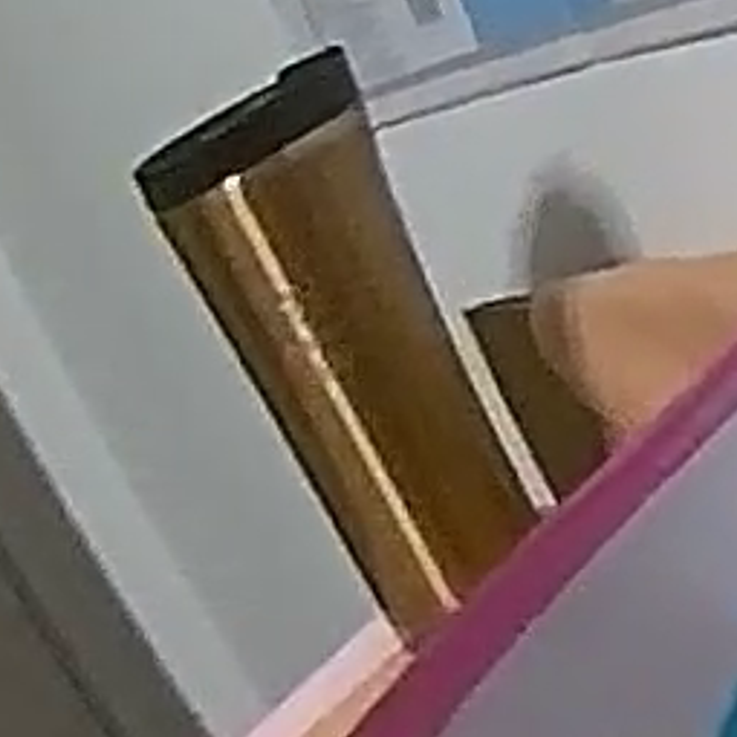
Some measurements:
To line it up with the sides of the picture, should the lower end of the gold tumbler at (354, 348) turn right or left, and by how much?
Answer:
turn it 25° left
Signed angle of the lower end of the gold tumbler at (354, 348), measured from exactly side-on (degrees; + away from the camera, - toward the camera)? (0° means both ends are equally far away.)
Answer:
16
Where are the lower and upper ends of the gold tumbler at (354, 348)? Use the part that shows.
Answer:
(480, 603) and (242, 88)
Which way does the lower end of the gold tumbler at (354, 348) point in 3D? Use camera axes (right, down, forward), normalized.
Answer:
(0.44, 0.85, 0.28)
